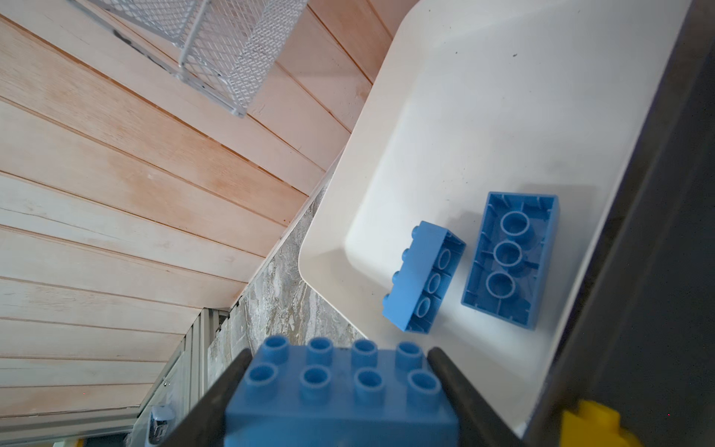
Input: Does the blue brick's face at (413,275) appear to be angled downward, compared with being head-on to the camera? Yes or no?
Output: no
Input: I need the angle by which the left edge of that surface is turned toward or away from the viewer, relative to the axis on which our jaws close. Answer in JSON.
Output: {"direction": "away", "degrees": 45}
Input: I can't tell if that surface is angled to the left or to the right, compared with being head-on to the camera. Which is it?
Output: left
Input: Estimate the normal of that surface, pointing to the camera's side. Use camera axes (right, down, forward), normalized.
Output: (-0.65, -0.32, -0.69)
